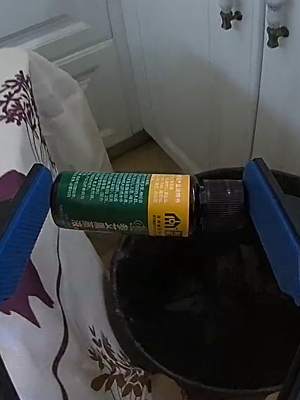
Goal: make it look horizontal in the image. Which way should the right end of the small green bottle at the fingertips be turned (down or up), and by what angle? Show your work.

Ends: right (244, 203); left (50, 199)
Result: Turn it 1 degree up

